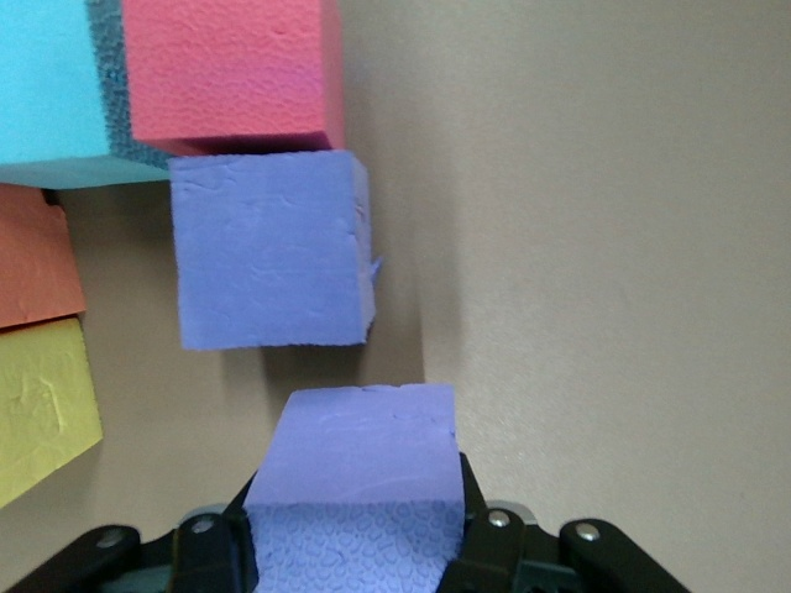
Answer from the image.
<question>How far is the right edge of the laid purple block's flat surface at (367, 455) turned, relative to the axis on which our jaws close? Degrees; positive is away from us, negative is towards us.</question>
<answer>-2</answer>
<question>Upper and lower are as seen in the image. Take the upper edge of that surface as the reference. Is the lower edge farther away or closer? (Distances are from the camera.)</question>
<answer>Closer</answer>
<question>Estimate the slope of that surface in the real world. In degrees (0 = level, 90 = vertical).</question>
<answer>79°</answer>
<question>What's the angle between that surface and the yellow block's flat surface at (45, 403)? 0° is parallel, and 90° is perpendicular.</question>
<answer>88°</answer>
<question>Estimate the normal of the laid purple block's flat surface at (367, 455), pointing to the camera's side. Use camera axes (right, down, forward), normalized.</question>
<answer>x=-0.05, y=-0.95, z=-0.31</answer>
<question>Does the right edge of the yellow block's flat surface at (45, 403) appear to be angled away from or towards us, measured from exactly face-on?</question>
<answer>Away</answer>
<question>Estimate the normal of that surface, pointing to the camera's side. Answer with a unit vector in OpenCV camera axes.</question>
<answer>x=1.00, y=-0.08, z=-0.02</answer>
